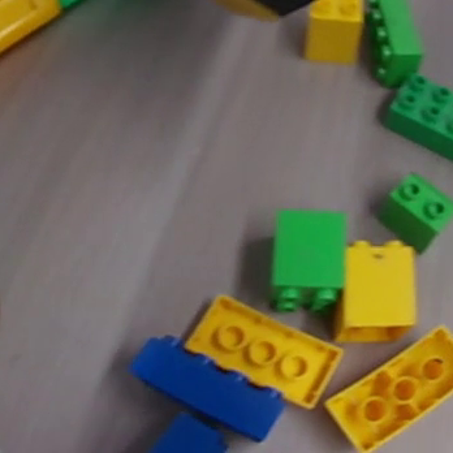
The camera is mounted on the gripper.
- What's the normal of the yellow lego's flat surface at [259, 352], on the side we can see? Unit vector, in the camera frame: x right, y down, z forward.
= (-0.02, -0.41, -0.91)
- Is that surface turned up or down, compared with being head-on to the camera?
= Up.
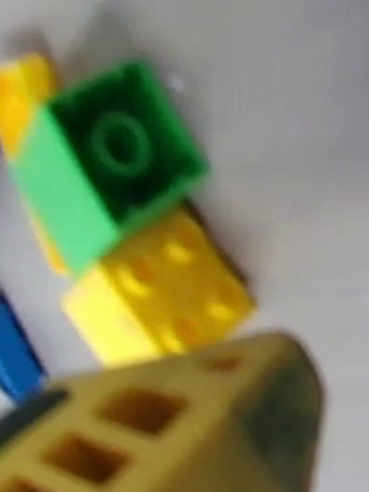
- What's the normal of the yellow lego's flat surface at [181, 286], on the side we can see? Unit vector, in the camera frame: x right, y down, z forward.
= (0.35, -0.15, -0.92)
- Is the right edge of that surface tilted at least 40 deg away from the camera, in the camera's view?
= No.
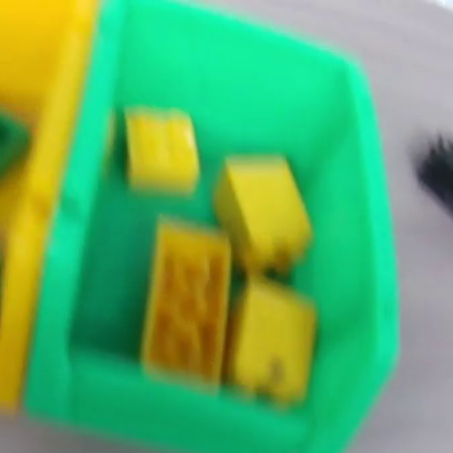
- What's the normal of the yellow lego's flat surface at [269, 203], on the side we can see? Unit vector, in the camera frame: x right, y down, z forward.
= (0.24, -0.45, -0.86)
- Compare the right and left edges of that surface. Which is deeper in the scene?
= Right.
